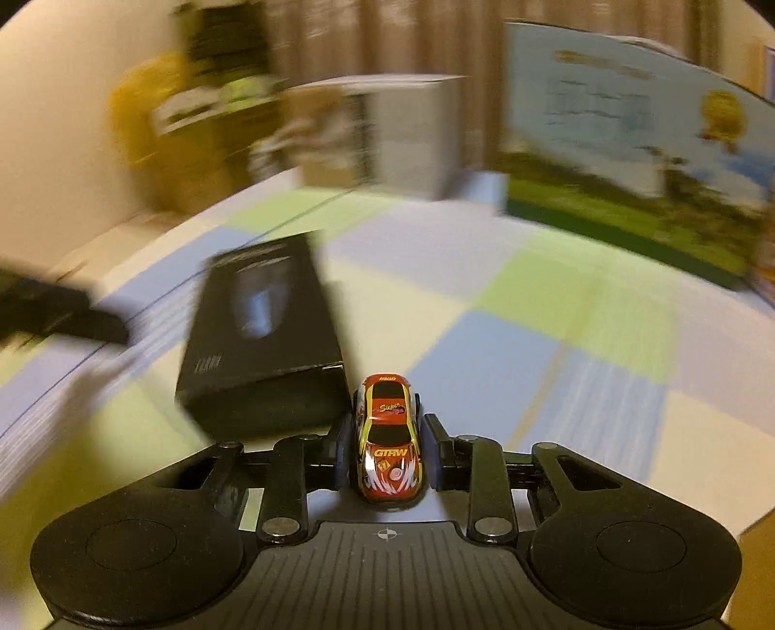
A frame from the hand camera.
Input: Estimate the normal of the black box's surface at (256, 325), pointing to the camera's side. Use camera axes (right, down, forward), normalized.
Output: x=-0.08, y=-0.77, z=-0.64
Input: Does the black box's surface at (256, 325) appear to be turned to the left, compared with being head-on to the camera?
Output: Yes.
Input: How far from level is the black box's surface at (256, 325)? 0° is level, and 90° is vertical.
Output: 2 degrees.
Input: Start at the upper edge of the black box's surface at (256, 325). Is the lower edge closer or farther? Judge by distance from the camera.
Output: Closer.
